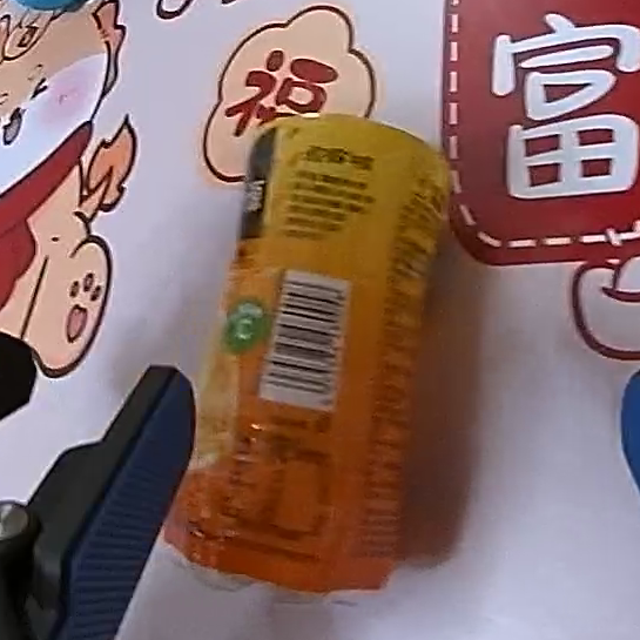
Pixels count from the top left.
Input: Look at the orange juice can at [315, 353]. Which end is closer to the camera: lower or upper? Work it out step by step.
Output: Ends: upper [355, 117]; lower [280, 588]
Axis, lower to upper (right, down, forward): [0.16, -0.97, 0.20]
Result: lower
